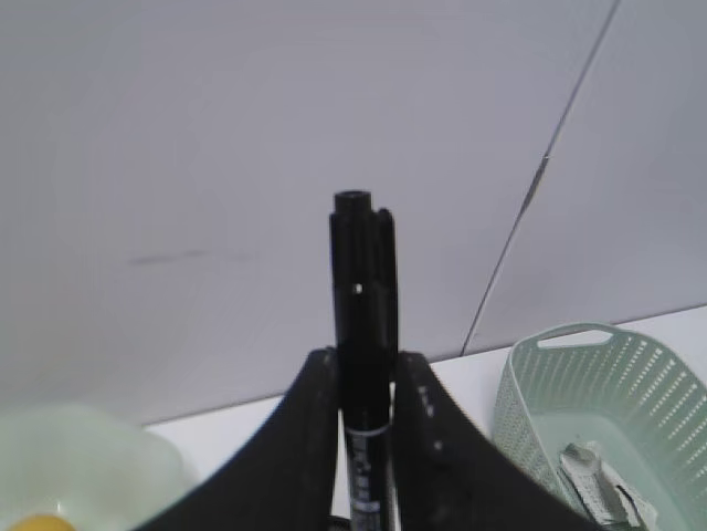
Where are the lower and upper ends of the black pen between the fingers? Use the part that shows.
(367, 530) and (364, 191)
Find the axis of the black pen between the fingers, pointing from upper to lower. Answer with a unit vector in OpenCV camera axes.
x=0.01, y=0.97, z=0.23
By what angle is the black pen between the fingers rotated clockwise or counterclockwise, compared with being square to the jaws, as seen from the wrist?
counterclockwise by 1°
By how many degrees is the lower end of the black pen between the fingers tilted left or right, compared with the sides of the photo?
right by 1°
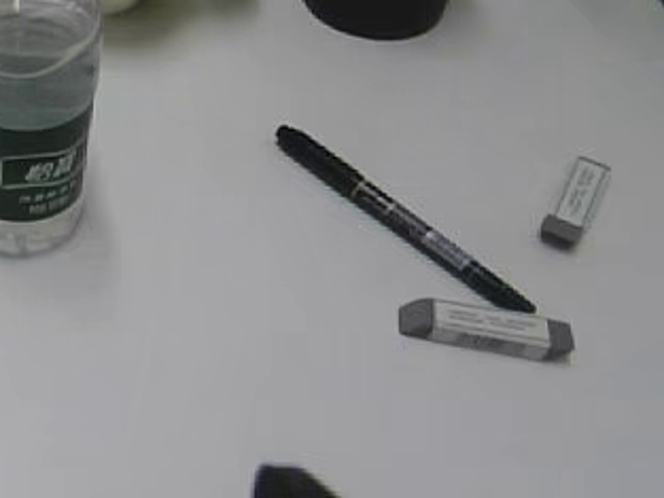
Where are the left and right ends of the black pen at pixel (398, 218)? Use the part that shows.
(277, 130) and (529, 314)
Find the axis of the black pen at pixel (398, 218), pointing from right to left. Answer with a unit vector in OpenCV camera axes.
x=-0.73, y=-0.61, z=0.30
